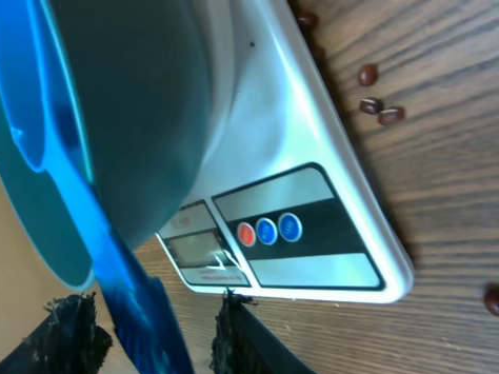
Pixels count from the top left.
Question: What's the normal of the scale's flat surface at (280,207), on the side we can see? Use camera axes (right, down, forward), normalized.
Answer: (-0.60, 0.39, -0.70)

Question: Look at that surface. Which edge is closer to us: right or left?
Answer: right

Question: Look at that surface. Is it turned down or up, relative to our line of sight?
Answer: down

